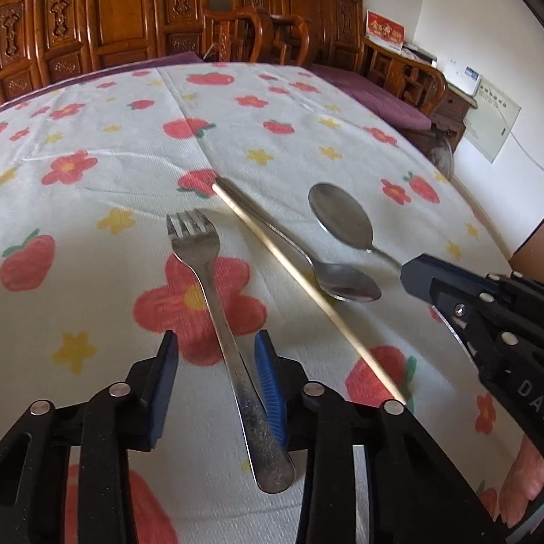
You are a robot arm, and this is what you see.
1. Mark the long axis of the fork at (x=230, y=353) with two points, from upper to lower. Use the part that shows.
(x=184, y=209) and (x=278, y=492)
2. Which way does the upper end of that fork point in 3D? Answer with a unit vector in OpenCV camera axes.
x=-0.38, y=-0.83, z=0.40
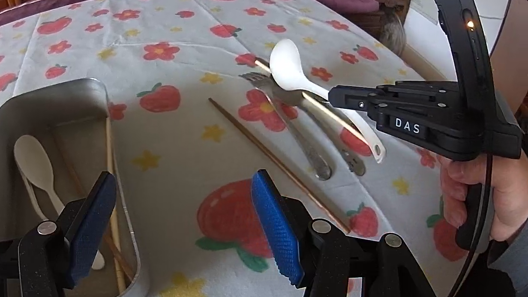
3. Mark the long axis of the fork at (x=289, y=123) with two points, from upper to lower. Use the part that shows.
(x=248, y=68) and (x=327, y=179)
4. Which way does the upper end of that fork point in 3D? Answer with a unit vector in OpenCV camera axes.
x=-0.45, y=-0.75, z=0.49
